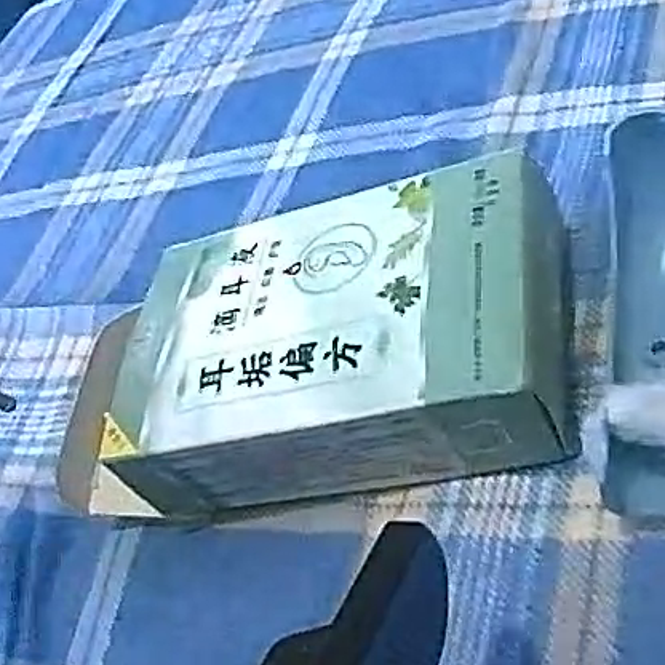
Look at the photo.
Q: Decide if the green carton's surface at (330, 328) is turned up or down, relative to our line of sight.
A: Up
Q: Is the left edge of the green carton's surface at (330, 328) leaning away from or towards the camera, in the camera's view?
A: Away from the camera
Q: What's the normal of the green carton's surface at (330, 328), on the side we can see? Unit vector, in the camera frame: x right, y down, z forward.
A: x=-0.45, y=-0.59, z=-0.68
